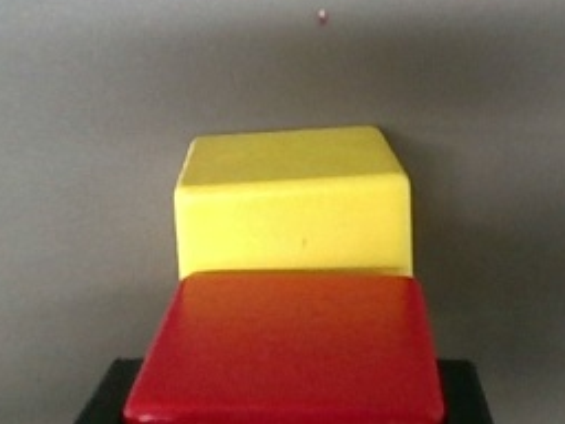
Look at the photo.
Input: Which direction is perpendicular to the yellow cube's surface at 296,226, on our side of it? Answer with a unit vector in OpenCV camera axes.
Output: x=0.03, y=0.31, z=-0.95
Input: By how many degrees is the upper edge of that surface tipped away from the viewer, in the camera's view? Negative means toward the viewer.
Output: -19
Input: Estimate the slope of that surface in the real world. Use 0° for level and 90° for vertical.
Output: 0 degrees
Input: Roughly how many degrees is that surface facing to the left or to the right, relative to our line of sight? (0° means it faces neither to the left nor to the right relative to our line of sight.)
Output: 3 degrees right
